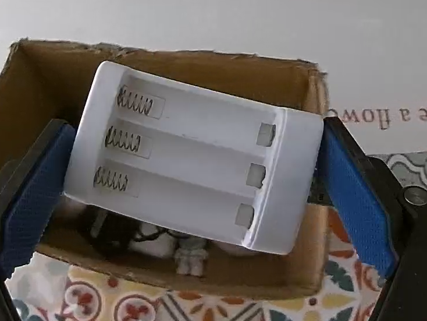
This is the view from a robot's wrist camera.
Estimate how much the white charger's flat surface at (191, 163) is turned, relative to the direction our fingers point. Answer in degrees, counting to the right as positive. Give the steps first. Normal (right, down, forward): x=0.07, y=0.00, z=-1.00
Fingers: x=-0.05, y=-0.59, z=0.81
Result: 1
